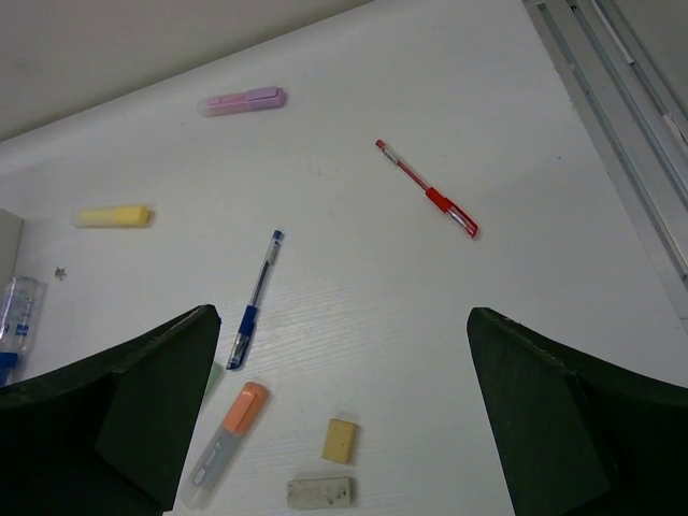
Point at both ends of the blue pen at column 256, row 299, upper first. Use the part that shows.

column 279, row 230 and column 232, row 370

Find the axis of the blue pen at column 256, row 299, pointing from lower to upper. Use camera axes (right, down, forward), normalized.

[0.25, -0.91, 0.32]

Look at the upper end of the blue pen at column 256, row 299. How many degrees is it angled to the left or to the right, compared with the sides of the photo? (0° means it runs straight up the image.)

to the right by 19 deg

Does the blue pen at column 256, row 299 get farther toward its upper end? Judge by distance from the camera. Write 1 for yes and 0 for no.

1

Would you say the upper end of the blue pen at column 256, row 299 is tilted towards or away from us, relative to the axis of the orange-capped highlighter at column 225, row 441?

away from us

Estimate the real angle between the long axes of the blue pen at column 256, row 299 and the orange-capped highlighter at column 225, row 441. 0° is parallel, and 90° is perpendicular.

24 deg

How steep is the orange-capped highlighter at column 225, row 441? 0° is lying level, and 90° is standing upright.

10 deg

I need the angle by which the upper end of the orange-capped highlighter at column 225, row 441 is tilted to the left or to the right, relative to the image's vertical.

to the right by 30 deg

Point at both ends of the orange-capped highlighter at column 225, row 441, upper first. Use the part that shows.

column 258, row 383 and column 188, row 507

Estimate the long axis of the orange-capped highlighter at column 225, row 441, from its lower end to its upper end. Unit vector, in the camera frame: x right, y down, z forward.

[0.50, -0.87, -0.01]

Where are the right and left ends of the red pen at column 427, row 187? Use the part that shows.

column 478, row 234 and column 376, row 142

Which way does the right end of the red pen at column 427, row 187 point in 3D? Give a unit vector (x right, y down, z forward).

[0.56, 0.67, -0.48]

